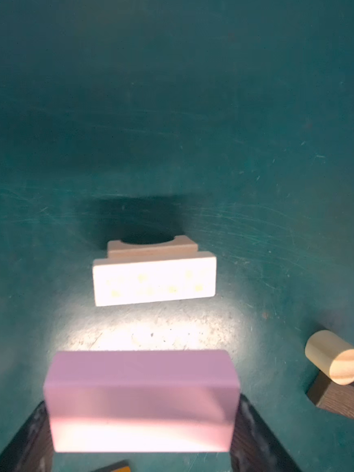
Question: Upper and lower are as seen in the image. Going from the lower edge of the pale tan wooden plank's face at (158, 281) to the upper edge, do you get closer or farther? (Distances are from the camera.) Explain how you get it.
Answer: Normal (right, down, forward): [0.17, 0.28, -0.94]
Result: closer

